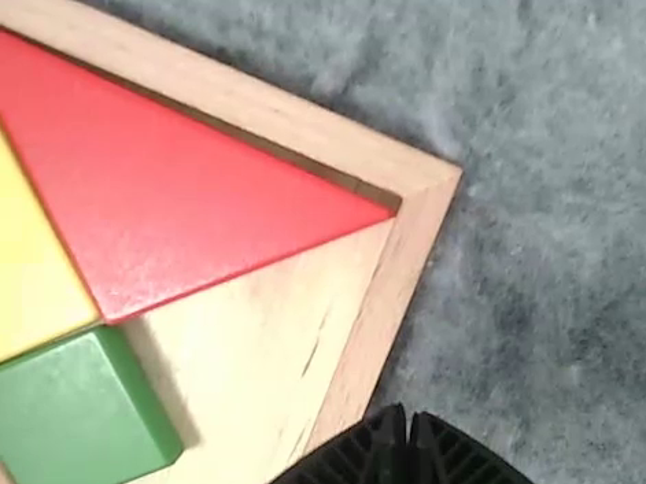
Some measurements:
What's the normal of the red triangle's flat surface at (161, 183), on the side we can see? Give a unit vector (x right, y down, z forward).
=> [-0.17, 0.03, -0.99]
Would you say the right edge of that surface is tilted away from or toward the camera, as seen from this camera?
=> toward the camera
